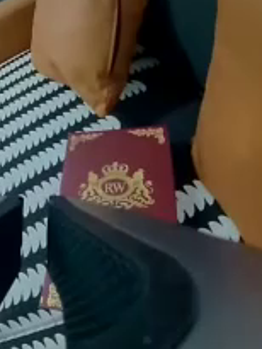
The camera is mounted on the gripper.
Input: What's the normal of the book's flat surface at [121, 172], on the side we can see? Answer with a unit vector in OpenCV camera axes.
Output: x=-0.12, y=-0.39, z=-0.91
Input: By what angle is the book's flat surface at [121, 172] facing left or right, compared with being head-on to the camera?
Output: 9 degrees left.
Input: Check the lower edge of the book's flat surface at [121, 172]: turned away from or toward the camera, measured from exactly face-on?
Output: Toward.
